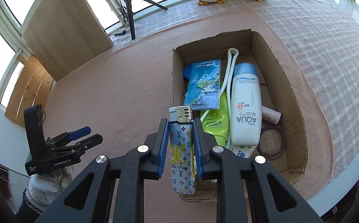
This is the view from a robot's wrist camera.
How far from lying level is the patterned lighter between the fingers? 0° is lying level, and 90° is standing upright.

16 degrees

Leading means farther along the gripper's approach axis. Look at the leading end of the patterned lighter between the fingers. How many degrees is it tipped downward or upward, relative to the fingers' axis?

59 degrees up

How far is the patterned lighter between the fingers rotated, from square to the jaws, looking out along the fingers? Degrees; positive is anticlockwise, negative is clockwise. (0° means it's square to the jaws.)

3

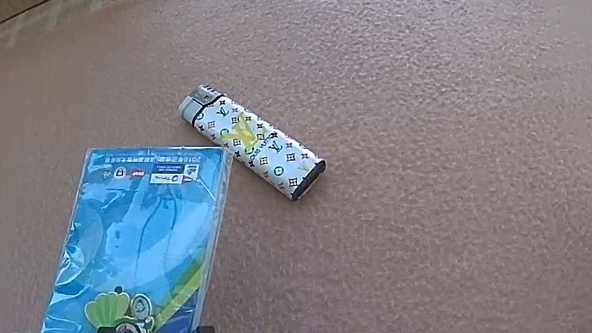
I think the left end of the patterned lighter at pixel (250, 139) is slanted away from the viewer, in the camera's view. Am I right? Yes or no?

Yes

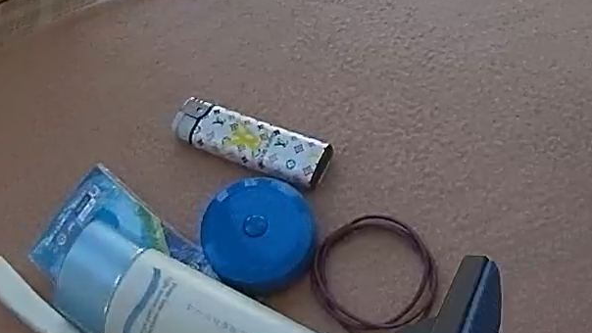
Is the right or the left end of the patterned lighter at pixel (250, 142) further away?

Left

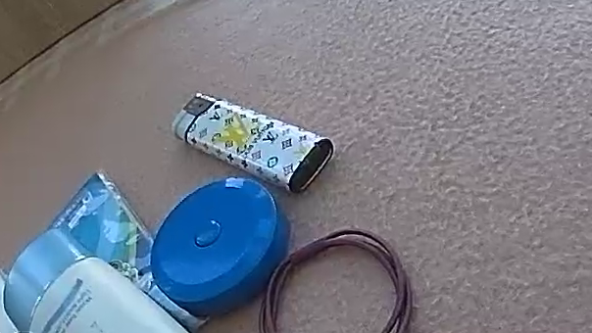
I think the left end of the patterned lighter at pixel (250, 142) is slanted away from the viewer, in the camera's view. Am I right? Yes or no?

Yes

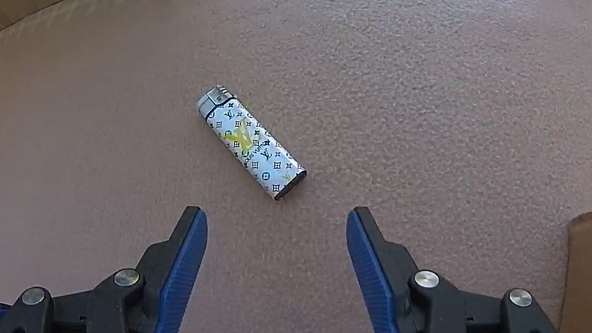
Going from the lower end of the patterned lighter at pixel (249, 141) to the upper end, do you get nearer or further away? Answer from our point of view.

Further away

